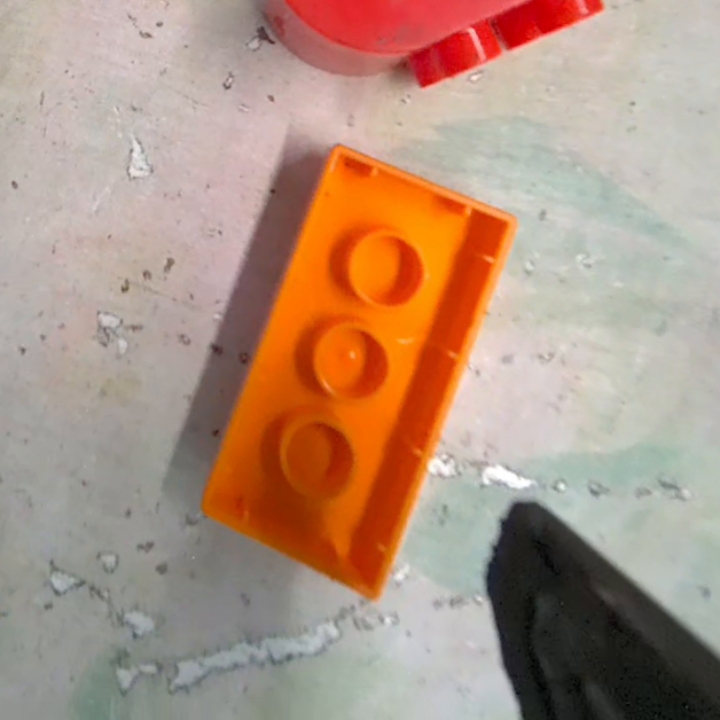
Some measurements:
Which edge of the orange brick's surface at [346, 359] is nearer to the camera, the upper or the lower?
upper
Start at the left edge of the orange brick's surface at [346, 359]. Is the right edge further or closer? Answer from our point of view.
further
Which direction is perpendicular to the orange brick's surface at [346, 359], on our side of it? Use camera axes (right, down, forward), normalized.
[0.21, 0.25, -0.94]
